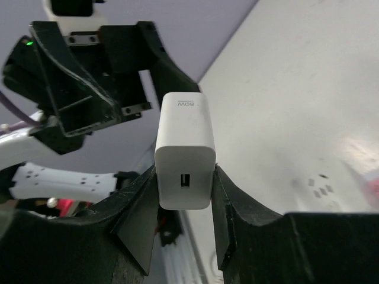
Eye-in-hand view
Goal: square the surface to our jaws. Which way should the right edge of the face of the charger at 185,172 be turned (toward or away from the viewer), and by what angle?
turn it toward the viewer by 3°
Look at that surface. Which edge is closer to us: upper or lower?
the upper edge
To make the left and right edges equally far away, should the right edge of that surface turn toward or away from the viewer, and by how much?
turn it toward the viewer by 1°
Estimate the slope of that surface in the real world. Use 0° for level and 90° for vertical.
82°
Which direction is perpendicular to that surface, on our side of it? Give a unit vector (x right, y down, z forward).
[0.03, 0.59, -0.80]
